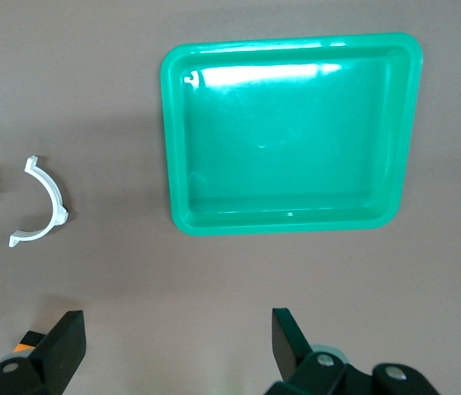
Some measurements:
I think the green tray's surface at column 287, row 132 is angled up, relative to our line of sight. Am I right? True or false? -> False
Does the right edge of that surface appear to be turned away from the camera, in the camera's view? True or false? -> True
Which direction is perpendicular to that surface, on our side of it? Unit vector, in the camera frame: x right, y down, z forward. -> x=0.07, y=0.33, z=-0.94
